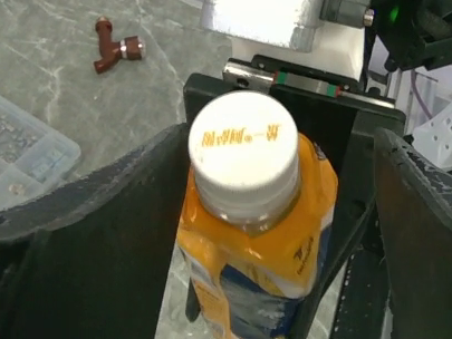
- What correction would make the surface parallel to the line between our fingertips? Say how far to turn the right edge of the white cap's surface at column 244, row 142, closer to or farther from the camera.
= Turn it closer to the camera by 3°
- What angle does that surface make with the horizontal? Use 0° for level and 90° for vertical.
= 16°
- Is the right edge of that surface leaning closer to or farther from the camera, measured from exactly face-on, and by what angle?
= Closer to the camera by 3°
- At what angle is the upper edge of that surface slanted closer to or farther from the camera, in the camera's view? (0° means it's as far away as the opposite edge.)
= Farther from the camera by 22°
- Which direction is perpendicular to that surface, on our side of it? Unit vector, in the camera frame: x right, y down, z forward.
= x=-0.08, y=-0.32, z=-0.94
